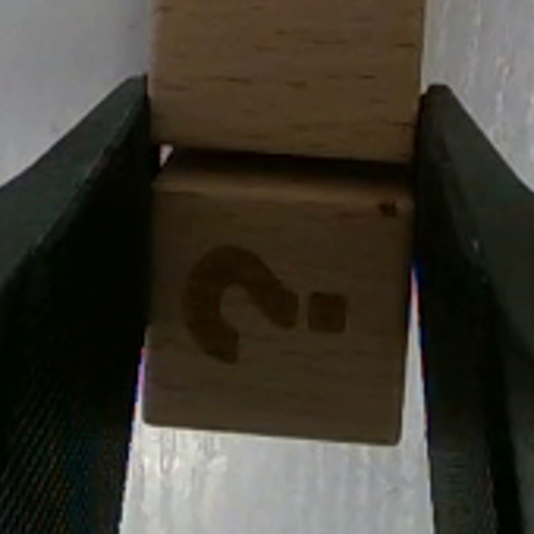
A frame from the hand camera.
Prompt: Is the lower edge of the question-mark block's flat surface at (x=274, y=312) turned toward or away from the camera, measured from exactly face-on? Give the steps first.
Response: Normal (right, down, forward): x=-0.13, y=0.33, z=-0.94
Result: away

